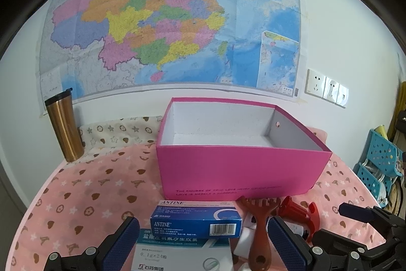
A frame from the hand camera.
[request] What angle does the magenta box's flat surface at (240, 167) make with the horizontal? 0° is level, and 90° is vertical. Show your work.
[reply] Normal (right, down, forward): (0.08, 0.46, -0.88)
Up: (0.04, -0.91, -0.42)
Result: 88 deg.
